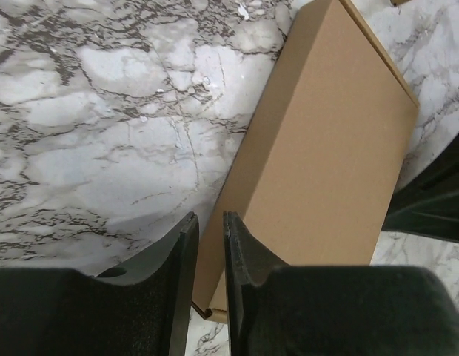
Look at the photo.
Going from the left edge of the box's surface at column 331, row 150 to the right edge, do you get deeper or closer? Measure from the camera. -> deeper
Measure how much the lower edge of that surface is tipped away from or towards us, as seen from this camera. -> 4 deg away from us
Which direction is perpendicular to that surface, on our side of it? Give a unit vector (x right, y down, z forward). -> [0.55, 0.11, -0.83]
